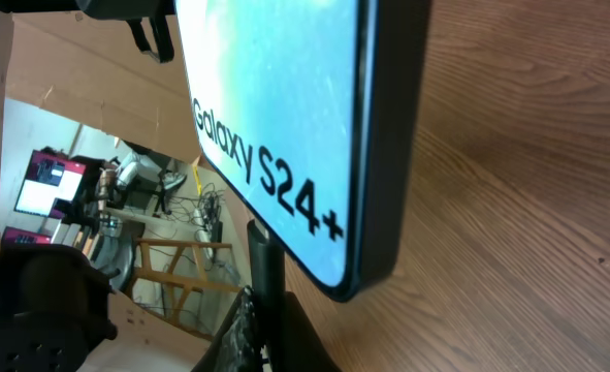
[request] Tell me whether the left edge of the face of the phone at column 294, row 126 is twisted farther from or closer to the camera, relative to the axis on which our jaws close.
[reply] farther
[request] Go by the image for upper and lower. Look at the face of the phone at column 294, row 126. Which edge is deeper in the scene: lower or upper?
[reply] lower
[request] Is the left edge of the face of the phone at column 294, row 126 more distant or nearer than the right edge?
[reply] more distant
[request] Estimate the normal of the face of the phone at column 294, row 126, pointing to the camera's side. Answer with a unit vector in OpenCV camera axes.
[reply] (-0.84, 0.23, -0.49)
